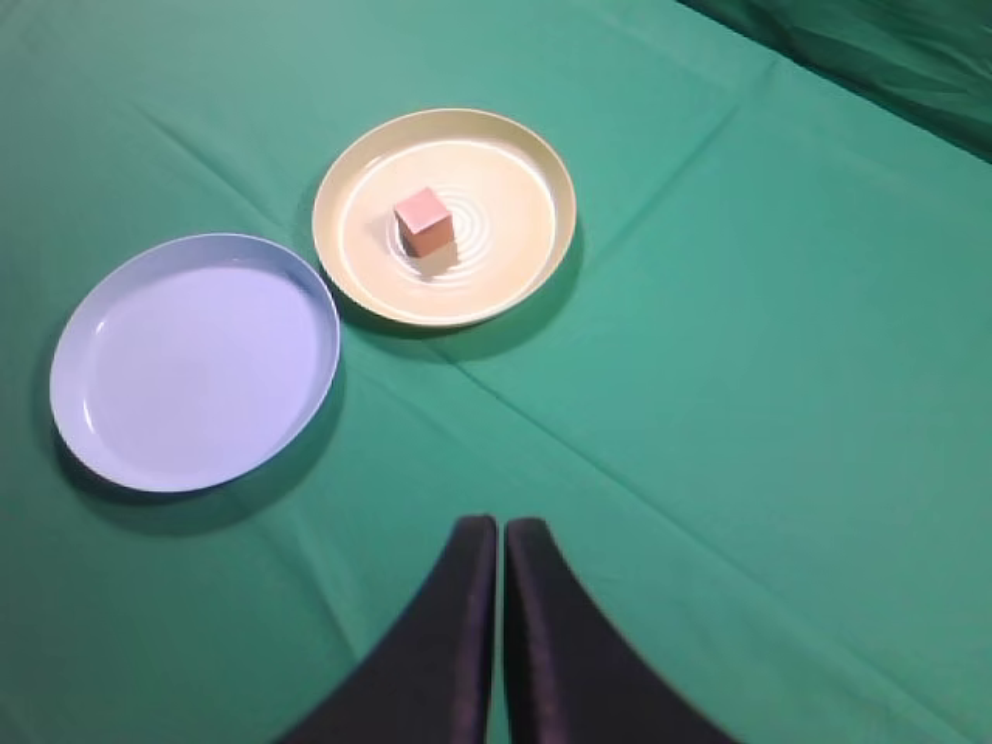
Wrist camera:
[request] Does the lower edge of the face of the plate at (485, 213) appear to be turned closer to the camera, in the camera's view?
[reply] yes
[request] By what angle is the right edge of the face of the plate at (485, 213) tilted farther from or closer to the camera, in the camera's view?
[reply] closer to the camera by 6 degrees
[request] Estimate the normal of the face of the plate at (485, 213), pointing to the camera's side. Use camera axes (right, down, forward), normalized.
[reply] x=-0.07, y=-0.41, z=-0.91
